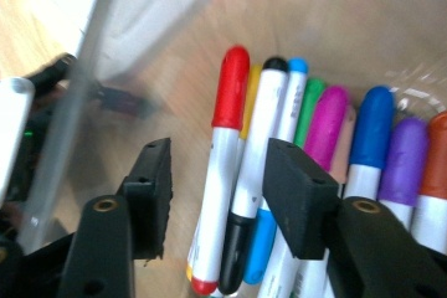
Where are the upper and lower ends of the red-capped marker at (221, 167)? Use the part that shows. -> (239, 46) and (202, 295)
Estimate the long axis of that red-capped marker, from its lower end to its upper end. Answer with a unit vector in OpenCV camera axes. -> [0.14, -0.99, -0.04]
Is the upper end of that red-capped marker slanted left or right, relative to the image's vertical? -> right
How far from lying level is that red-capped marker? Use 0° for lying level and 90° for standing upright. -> 8 degrees
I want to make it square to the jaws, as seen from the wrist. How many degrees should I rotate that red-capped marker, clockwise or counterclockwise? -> turn it counterclockwise by 8 degrees
